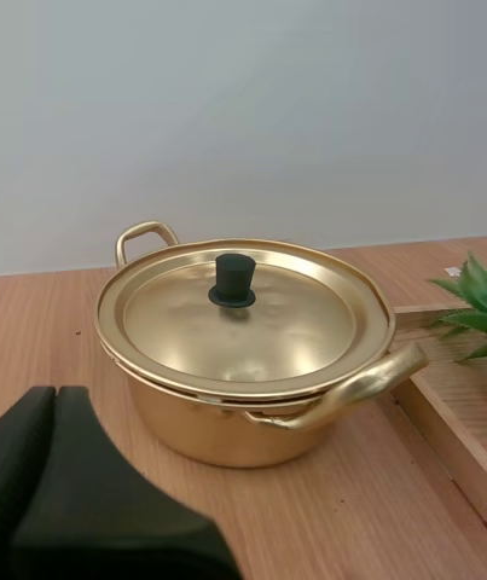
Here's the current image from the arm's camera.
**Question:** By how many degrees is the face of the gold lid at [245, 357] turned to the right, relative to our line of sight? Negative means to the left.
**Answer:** 5

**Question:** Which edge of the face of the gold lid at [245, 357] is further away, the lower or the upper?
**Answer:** The upper edge

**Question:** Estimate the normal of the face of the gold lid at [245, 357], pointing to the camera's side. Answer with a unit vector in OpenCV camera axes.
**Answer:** (0.03, -0.85, -0.52)

